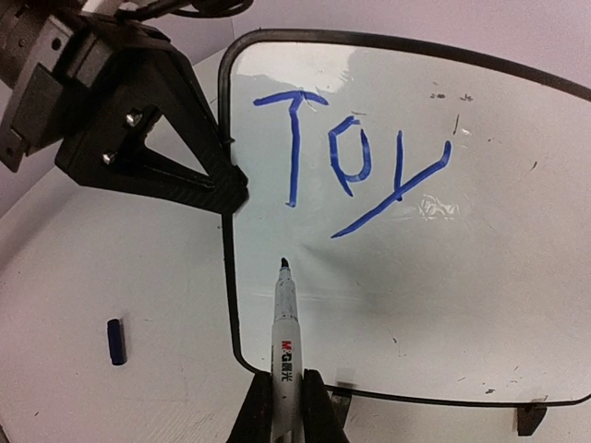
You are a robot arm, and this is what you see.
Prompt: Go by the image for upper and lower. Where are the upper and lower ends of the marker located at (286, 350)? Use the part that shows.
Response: (285, 258) and (287, 442)

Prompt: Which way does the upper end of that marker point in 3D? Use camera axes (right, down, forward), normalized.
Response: [-0.03, -0.49, 0.87]

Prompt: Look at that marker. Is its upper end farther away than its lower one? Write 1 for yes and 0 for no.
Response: 1

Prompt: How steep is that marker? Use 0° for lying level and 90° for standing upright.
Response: 22 deg

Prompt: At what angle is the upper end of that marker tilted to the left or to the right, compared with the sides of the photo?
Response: to the left by 1 deg

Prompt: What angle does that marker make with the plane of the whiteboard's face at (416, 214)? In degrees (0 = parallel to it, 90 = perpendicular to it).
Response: 75 deg

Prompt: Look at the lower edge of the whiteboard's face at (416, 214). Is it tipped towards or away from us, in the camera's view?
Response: away from us

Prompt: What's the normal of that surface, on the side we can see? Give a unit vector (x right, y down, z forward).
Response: [-0.22, 0.44, -0.87]

